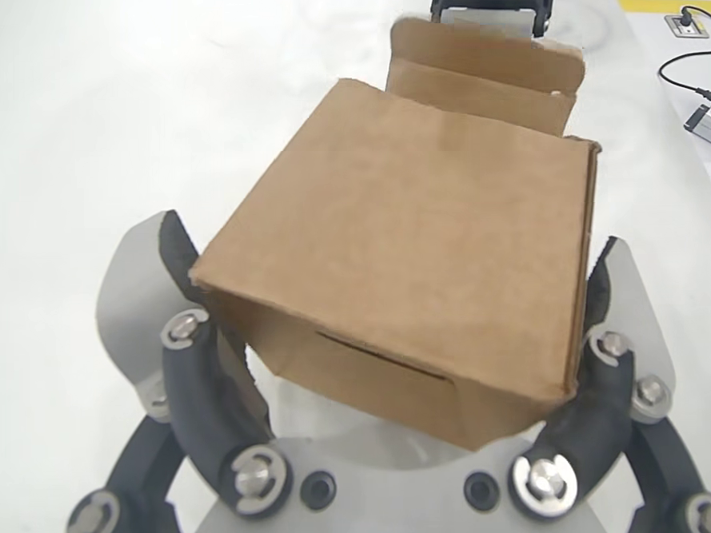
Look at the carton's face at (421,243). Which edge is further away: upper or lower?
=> Upper
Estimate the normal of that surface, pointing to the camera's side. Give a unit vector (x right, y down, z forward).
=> (-0.07, -0.46, -0.89)
